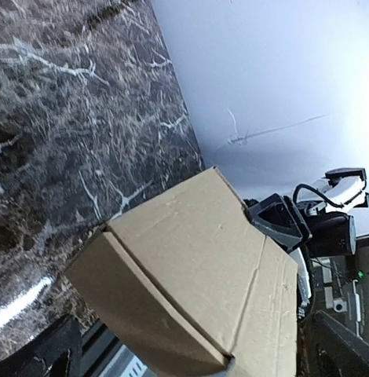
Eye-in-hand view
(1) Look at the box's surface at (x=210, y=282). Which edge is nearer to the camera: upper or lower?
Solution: The lower edge
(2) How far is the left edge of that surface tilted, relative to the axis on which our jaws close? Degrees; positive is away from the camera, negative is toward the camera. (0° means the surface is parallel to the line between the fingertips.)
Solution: -41
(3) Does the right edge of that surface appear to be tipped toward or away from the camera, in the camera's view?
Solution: Away from the camera
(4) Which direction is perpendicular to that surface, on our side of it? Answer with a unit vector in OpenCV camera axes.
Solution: x=0.63, y=-0.65, z=-0.43
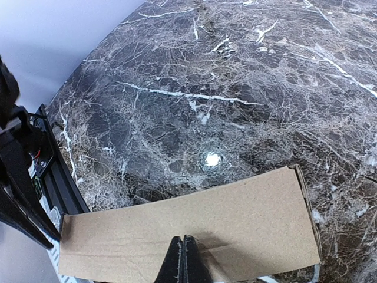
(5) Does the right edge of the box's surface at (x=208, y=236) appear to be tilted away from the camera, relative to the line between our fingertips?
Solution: Nope
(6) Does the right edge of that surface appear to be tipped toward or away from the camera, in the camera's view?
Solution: Toward the camera
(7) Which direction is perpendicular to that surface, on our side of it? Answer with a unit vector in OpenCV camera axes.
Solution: x=-0.39, y=-0.52, z=-0.76
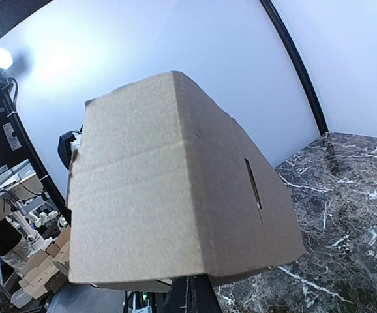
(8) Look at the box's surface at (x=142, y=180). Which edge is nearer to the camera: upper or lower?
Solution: The lower edge
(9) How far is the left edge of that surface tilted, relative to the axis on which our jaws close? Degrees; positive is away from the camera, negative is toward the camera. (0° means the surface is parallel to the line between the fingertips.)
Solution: 14
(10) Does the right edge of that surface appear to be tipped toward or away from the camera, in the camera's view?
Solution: Toward the camera
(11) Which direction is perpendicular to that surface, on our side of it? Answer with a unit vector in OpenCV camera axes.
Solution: x=-0.27, y=-0.49, z=-0.83
